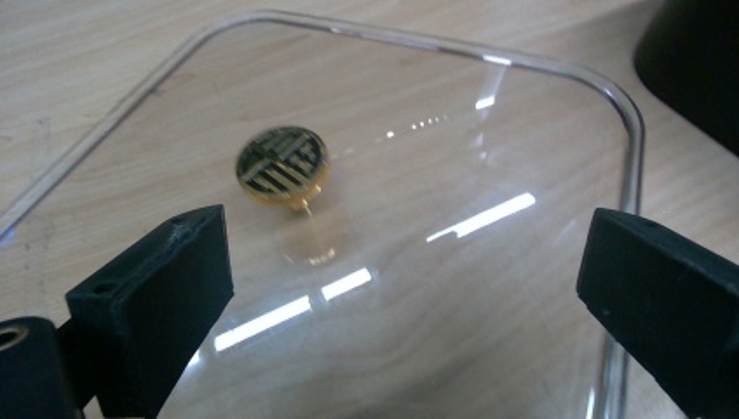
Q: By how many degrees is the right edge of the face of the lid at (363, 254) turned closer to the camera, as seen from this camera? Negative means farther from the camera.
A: 6
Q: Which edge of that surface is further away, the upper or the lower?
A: Upper
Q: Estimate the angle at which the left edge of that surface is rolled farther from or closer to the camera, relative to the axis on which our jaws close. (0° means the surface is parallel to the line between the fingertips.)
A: Farther by 5°
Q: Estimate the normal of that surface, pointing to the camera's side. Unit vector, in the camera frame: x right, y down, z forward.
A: x=-0.08, y=-0.53, z=-0.84
